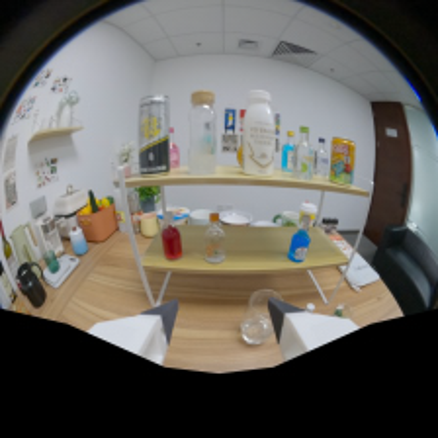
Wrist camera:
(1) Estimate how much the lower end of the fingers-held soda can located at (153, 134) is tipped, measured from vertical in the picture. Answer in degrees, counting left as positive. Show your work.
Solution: Ends: lower (156, 173); upper (153, 96)
Result: -2
